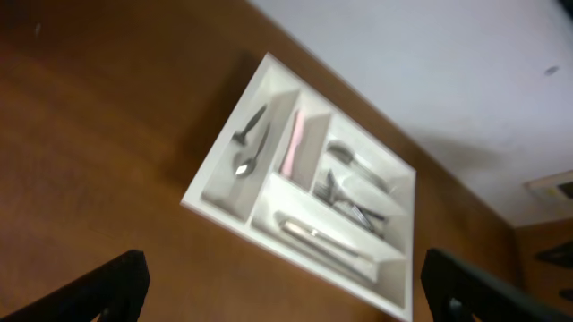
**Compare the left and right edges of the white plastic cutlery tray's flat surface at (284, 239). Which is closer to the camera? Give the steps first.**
Normal (right, down, forward): x=0.55, y=-0.36, z=-0.76
Result: left

